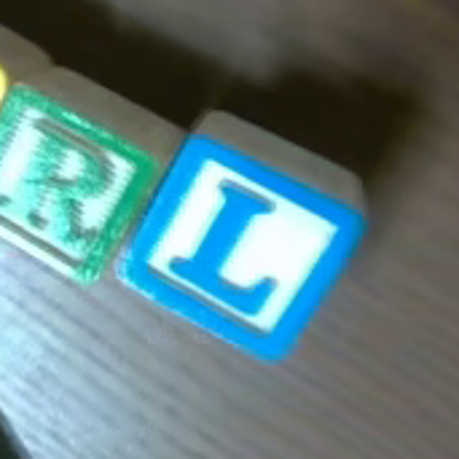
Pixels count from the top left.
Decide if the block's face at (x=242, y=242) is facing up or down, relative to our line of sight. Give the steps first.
Normal (right, down, forward): (-0.09, 0.24, -0.97)
Result: Down.
